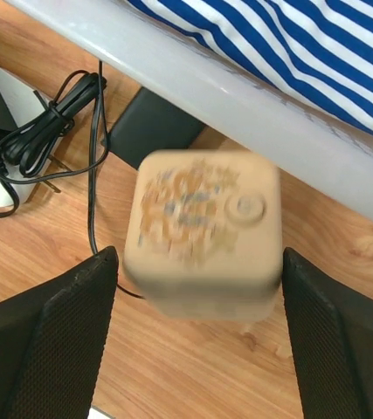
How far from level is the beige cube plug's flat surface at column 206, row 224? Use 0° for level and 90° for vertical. 28°
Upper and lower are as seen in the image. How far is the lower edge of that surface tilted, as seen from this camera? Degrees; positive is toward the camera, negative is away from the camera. 19
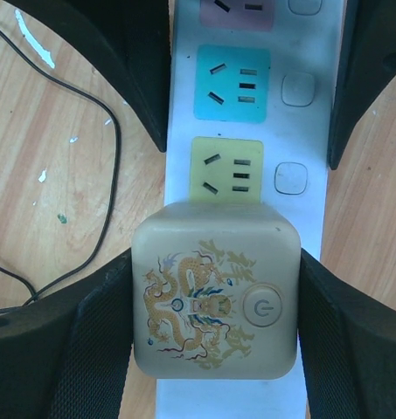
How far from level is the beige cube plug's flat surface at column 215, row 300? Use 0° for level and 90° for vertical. 5°
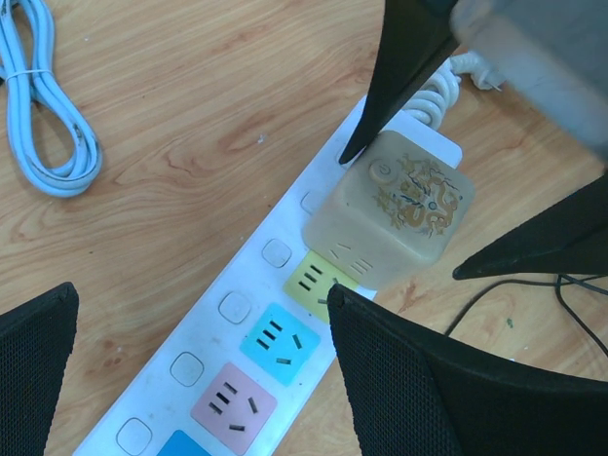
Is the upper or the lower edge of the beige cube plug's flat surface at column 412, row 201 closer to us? Lower
